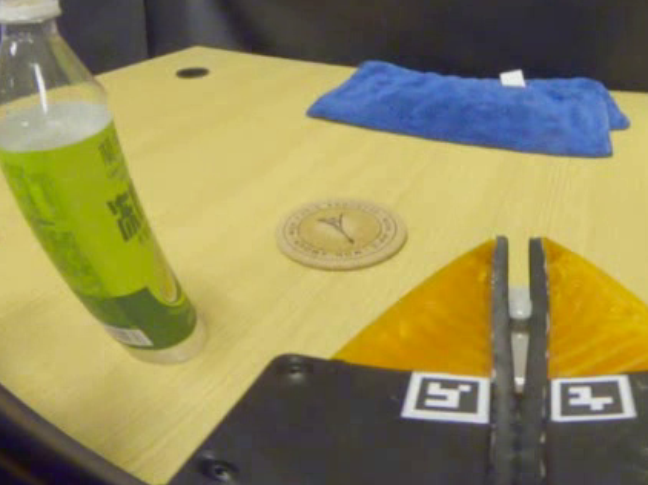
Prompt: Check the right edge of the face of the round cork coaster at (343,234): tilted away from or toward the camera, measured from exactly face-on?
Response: toward the camera

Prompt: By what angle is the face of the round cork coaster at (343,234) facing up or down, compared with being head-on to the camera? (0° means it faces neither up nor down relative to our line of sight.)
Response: up by 54°

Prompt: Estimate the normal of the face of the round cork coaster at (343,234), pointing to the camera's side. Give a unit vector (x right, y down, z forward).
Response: [-0.13, -0.79, -0.59]

